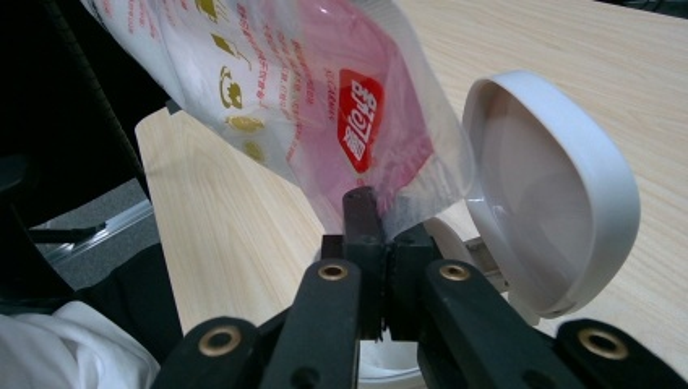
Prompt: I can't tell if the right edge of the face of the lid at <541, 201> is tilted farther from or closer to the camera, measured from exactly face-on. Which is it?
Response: Closer to the camera

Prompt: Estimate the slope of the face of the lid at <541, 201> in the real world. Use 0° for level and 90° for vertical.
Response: 82°

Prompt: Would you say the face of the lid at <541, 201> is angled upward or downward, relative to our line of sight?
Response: Downward

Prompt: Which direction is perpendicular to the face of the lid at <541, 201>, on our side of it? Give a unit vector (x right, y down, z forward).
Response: (-0.99, 0.17, -0.01)

